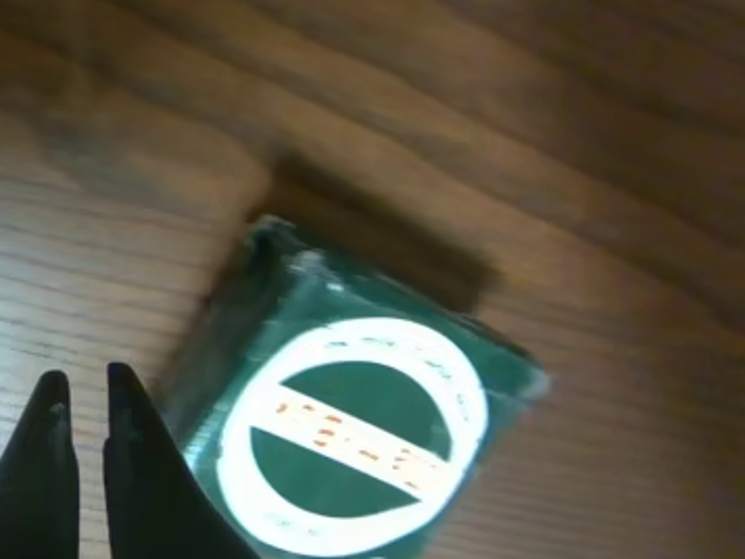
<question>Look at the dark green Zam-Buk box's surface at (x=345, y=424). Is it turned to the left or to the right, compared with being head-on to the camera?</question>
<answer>right</answer>
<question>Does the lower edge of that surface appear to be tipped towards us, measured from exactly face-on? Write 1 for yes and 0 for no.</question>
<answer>0</answer>
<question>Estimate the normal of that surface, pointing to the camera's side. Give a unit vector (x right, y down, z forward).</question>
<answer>(0.48, 0.32, -0.82)</answer>
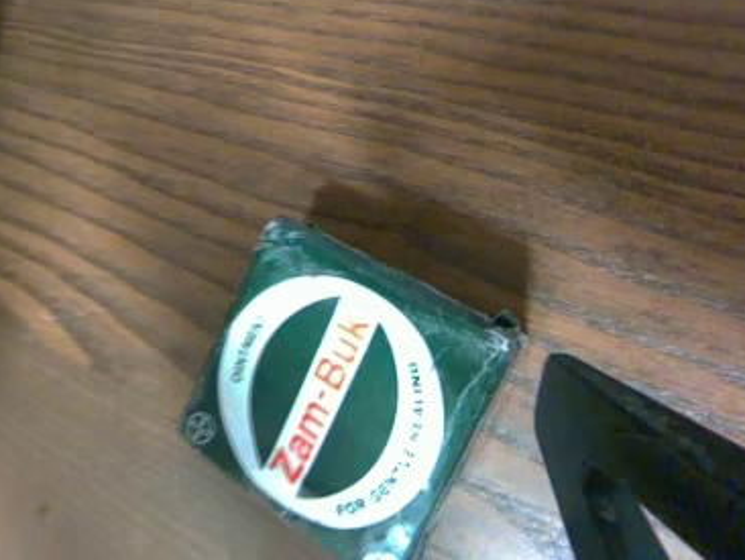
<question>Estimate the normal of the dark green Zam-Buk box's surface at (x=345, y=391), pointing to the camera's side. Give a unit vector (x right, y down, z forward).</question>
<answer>(-0.34, 0.02, -0.94)</answer>
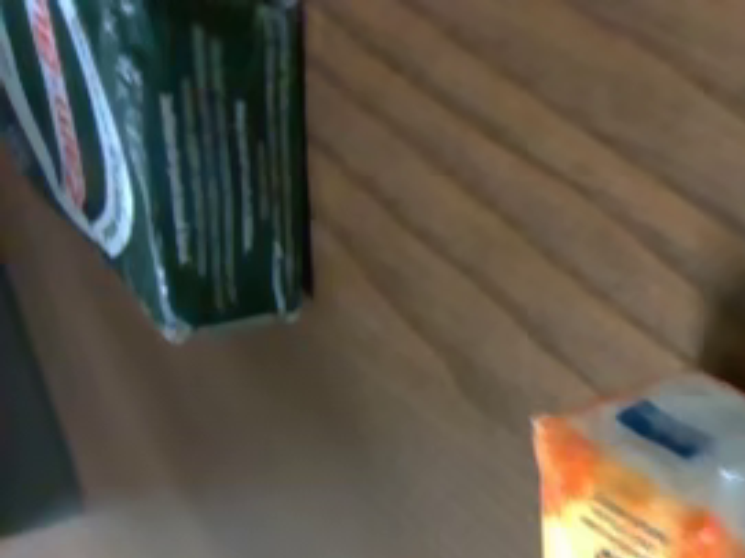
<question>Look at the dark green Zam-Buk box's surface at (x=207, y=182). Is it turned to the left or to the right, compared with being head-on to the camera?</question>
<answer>right</answer>
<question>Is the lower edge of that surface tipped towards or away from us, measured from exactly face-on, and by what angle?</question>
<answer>away by 28 degrees</answer>
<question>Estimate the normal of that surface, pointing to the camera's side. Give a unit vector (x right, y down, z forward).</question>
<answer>(0.39, 0.50, -0.77)</answer>
